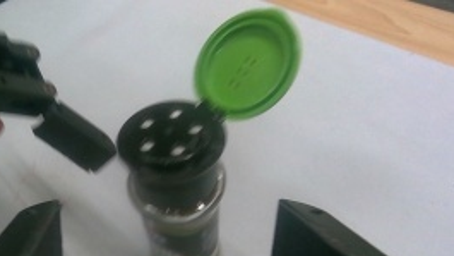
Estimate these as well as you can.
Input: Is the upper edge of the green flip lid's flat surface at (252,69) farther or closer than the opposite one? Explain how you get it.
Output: Normal (right, down, forward): (-0.28, -0.17, -0.94)
Result: farther
